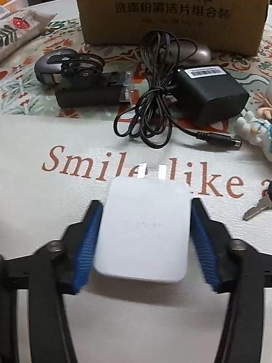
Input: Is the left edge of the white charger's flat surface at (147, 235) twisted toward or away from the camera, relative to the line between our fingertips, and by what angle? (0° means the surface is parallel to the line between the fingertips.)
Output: 2° away.
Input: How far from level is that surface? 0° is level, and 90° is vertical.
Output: 2°.
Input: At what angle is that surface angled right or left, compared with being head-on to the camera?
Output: 1° left.
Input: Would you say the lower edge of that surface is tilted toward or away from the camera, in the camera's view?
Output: Toward.
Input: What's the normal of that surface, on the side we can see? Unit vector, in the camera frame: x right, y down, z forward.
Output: x=-0.06, y=-0.46, z=-0.89
